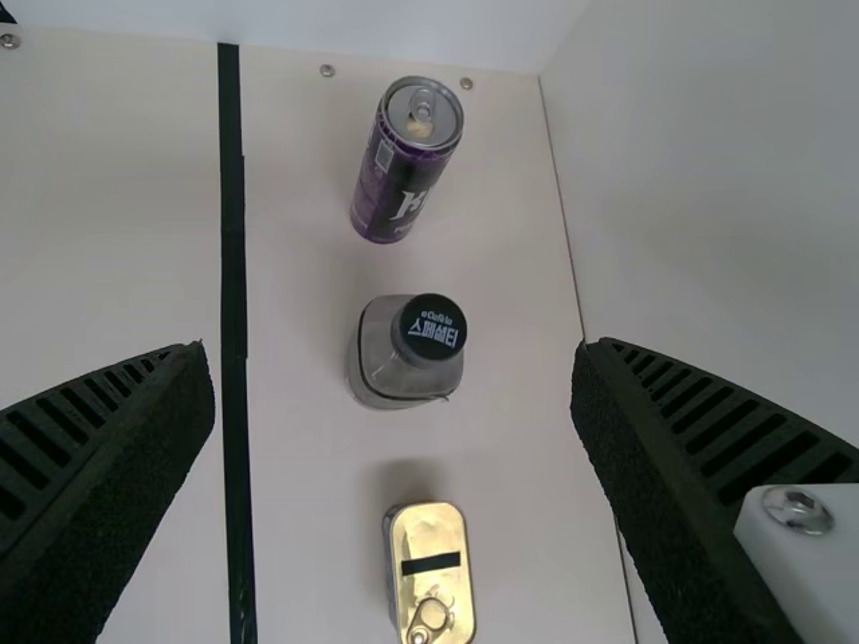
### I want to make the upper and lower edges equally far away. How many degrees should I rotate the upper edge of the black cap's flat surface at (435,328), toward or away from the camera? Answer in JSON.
{"turn": "toward", "degrees": 14}

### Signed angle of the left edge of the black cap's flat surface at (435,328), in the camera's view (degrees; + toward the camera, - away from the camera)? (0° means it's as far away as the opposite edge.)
16

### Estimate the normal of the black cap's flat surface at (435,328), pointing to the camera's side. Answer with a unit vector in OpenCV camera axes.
(0.26, -0.25, -0.93)

